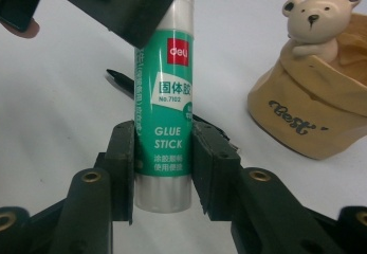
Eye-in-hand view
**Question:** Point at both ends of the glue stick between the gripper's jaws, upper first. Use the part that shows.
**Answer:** (x=168, y=0) and (x=160, y=212)

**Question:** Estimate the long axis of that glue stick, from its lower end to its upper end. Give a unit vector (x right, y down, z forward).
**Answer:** [0.05, -0.99, -0.11]

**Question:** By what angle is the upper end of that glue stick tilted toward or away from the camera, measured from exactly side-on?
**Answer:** Toward the camera by 3°

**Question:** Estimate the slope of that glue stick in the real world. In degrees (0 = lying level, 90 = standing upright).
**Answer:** 40°

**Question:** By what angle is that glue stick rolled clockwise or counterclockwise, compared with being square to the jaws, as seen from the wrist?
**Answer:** Clockwise by 1°

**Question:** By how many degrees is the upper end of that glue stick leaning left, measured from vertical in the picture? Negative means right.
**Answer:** -2

